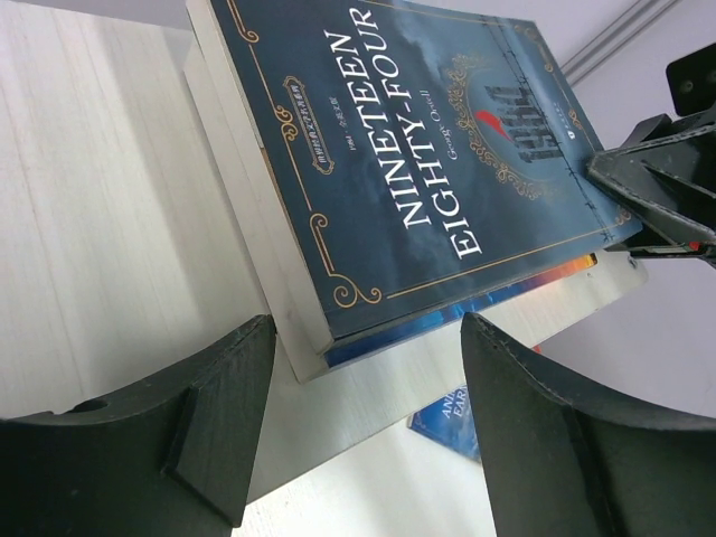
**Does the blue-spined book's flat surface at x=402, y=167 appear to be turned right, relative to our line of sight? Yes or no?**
Yes

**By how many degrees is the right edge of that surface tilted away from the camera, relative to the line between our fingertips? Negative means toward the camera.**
32

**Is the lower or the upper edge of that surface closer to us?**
Lower

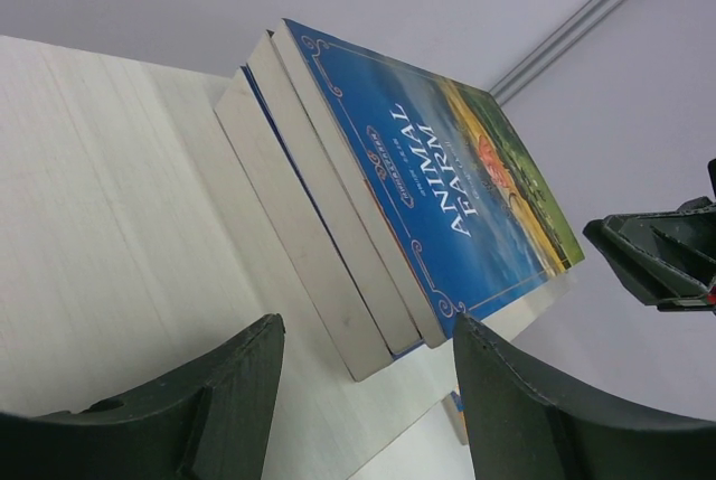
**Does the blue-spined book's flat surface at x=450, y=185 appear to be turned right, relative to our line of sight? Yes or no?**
Yes

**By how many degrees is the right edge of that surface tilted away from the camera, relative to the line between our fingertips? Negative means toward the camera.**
41

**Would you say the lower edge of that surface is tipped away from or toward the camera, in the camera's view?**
Toward

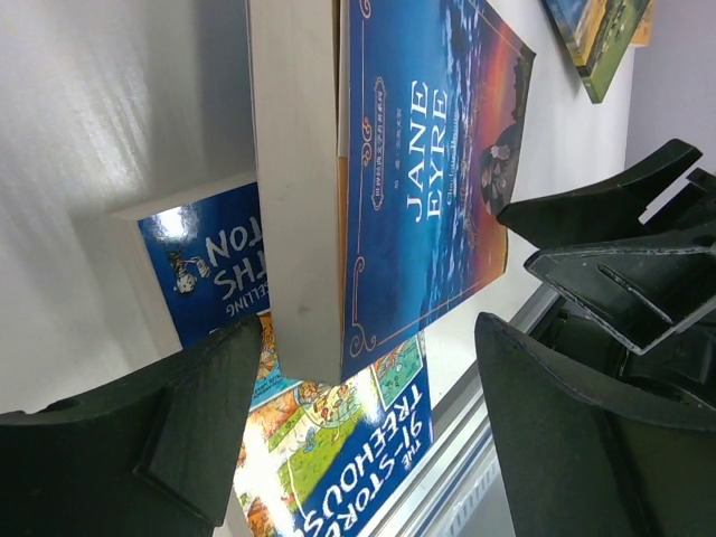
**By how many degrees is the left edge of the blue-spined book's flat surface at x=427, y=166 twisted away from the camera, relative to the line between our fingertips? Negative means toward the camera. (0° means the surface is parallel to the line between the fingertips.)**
-60

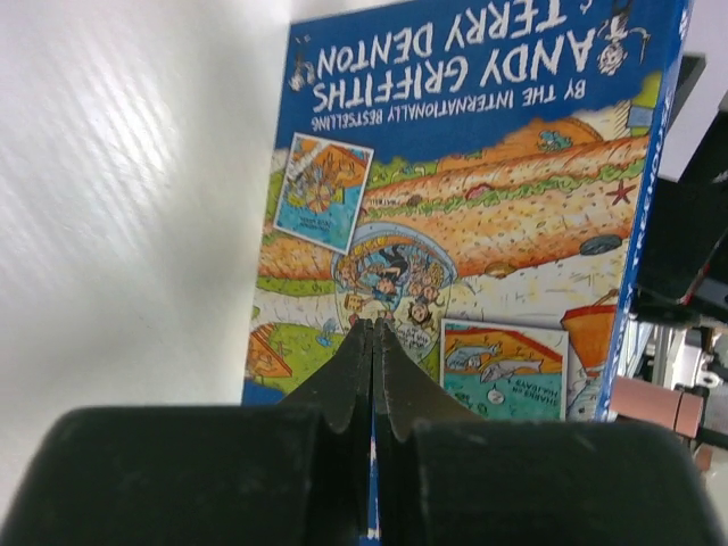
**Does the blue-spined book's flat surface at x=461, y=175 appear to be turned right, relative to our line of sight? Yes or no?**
No

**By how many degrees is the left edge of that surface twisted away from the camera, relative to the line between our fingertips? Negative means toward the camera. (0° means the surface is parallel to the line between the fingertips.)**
27

